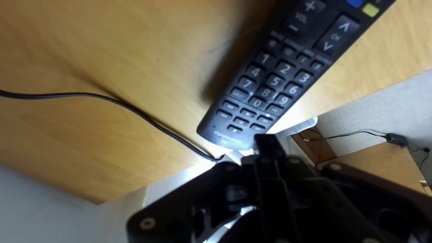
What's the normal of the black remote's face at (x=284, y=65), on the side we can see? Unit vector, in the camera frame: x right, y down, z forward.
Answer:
(-0.08, 0.70, -0.71)
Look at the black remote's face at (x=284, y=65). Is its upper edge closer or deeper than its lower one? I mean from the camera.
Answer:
closer
